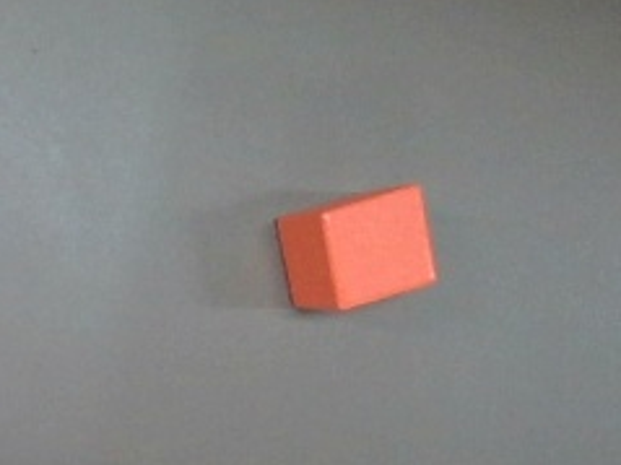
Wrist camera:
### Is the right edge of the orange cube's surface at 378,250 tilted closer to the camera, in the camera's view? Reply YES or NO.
NO

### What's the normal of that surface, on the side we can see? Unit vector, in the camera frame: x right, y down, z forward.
[0.48, 0.00, -0.88]

